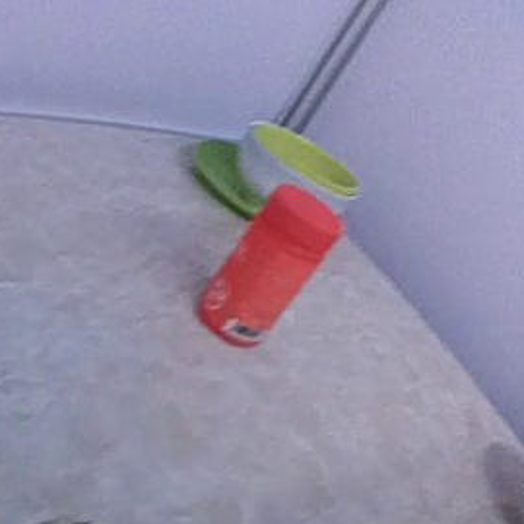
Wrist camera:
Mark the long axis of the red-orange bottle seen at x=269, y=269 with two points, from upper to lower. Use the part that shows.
x=318, y=200 and x=221, y=337
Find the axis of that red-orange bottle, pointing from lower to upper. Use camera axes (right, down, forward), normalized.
(0.52, -0.75, -0.41)
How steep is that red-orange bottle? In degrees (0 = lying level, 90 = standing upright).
89 deg
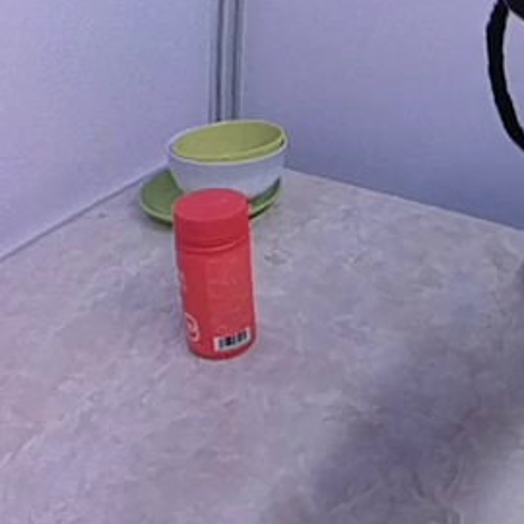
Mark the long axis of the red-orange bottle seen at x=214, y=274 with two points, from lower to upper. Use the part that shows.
x=225, y=358 and x=208, y=190
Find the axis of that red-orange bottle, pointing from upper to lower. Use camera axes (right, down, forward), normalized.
(0.06, 0.89, 0.44)
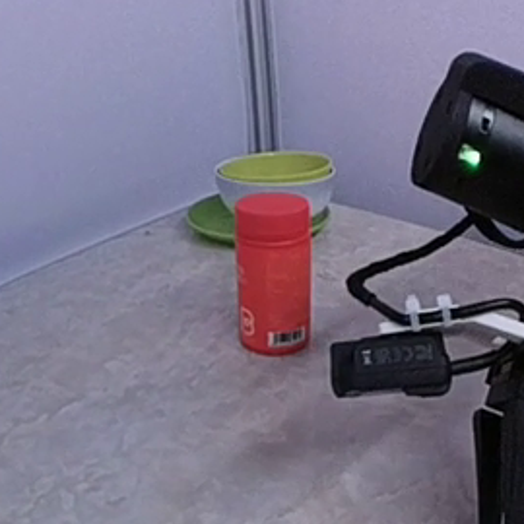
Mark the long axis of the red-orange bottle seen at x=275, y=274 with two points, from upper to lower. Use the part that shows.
x=270, y=194 and x=278, y=354
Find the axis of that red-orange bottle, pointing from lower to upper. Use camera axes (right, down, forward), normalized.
(-0.05, -0.93, -0.35)
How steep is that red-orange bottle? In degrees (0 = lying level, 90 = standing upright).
87 deg
